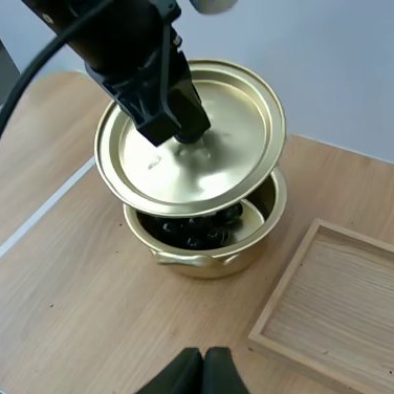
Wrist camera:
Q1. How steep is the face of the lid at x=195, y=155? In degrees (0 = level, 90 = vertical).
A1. 14 degrees

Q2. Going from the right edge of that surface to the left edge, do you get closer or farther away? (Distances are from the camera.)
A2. Farther away

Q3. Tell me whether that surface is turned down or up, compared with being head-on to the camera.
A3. Up

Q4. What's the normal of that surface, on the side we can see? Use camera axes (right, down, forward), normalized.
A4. (-0.22, -0.50, -0.84)

